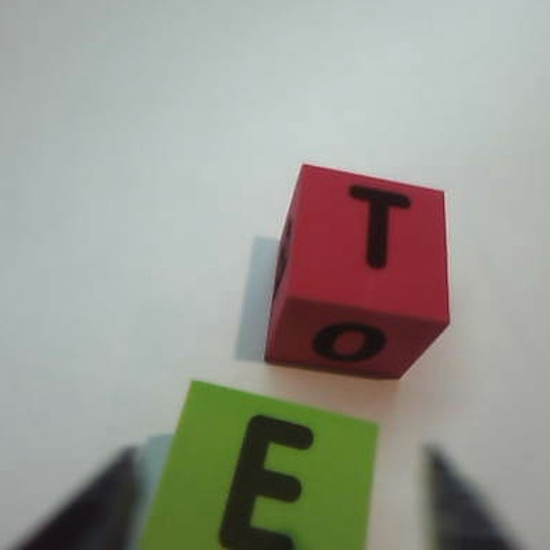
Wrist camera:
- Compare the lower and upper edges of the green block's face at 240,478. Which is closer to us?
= lower
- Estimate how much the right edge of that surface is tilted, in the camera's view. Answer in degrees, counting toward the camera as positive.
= -6
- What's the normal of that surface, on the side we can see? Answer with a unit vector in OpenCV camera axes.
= x=0.14, y=-0.49, z=-0.86
